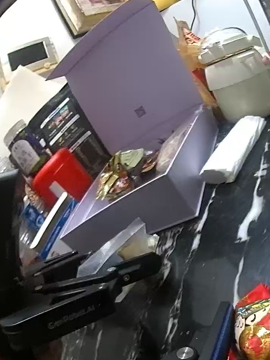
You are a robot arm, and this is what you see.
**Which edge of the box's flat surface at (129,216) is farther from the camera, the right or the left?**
the left edge

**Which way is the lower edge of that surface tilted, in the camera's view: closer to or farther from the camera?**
farther from the camera

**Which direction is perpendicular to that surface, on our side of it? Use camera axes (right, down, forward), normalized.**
(-0.36, 0.55, -0.76)

